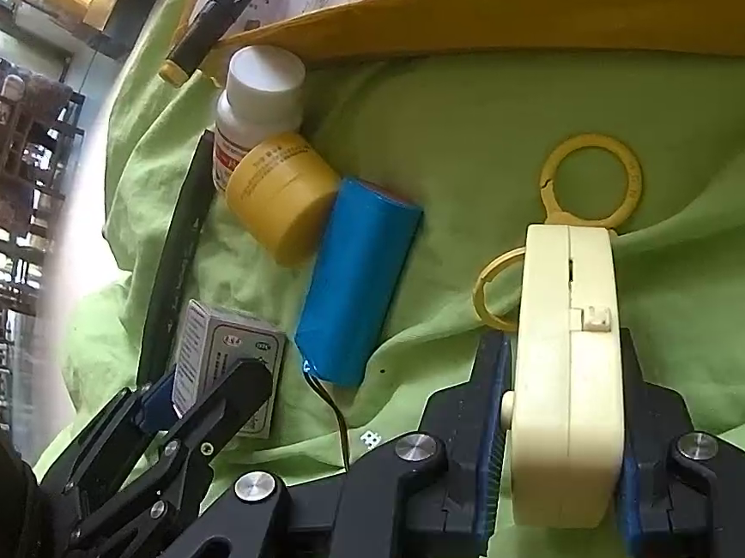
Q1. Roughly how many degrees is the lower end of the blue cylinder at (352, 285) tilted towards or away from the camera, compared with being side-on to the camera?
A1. Away by 18 deg.

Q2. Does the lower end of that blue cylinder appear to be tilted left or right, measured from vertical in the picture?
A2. Left.

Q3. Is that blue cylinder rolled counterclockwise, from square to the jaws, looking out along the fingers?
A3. Nope.

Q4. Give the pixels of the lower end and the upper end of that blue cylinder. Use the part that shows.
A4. (325, 381) and (383, 189)

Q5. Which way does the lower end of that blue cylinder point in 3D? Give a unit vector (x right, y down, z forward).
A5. (-0.30, 0.91, 0.28)

